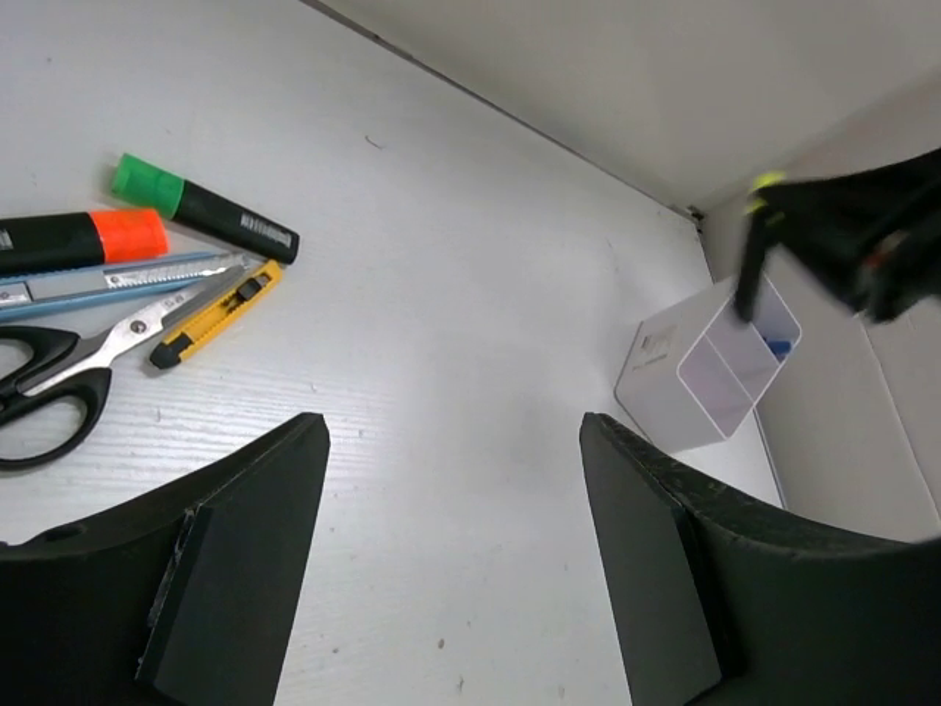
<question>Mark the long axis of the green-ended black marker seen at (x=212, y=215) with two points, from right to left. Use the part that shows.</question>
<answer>(x=297, y=253) and (x=116, y=170)</answer>
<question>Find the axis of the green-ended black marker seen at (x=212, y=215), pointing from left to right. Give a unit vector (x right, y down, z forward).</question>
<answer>x=0.74, y=0.31, z=0.60</answer>
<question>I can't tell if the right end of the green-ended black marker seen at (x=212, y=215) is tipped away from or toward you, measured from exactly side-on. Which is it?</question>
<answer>away</answer>
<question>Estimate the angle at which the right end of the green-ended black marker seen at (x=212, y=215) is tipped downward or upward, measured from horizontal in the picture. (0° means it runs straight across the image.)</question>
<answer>down by 24°</answer>
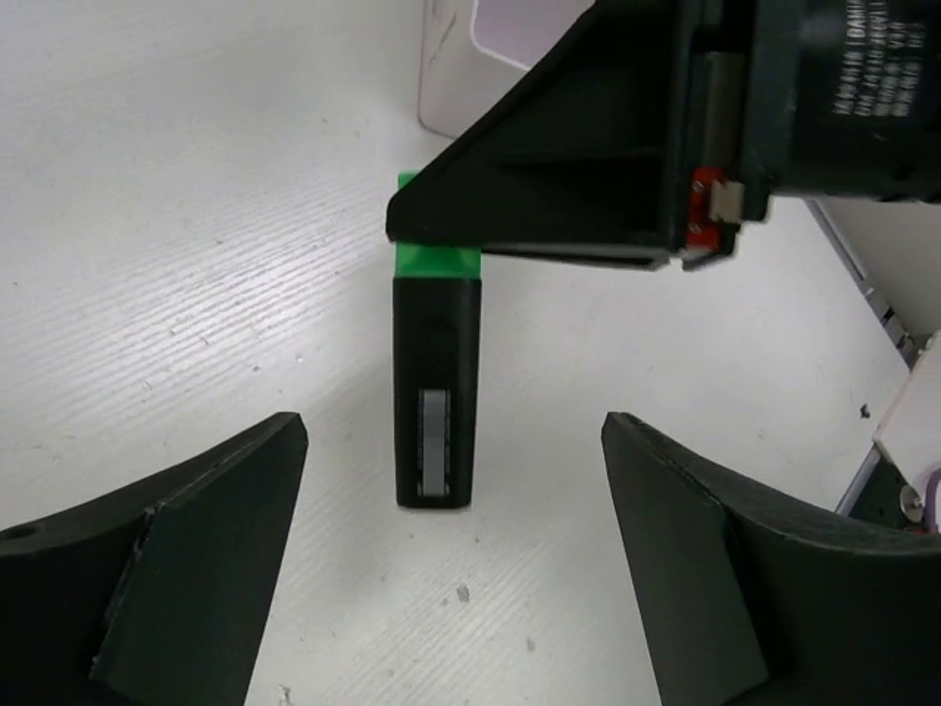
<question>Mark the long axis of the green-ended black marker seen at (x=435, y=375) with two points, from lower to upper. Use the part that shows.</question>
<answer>(x=431, y=508) and (x=439, y=244)</answer>
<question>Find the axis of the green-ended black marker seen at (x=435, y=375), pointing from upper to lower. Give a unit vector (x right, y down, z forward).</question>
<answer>x=-0.04, y=0.99, z=0.10</answer>
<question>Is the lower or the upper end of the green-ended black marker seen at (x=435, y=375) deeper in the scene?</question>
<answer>lower</answer>
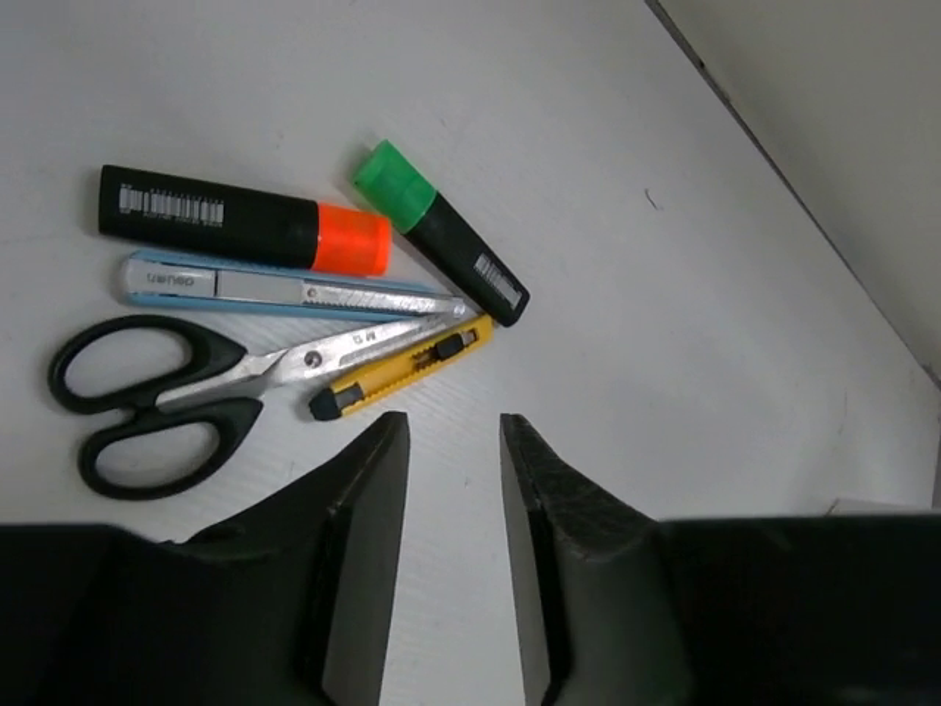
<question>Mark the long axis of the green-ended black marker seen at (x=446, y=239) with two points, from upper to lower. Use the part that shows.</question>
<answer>(x=366, y=157) and (x=521, y=315)</answer>
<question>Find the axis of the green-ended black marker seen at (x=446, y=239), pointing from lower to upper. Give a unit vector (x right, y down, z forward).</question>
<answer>x=-0.65, y=-0.59, z=-0.49</answer>
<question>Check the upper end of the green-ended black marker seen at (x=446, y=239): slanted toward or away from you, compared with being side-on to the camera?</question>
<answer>toward</answer>
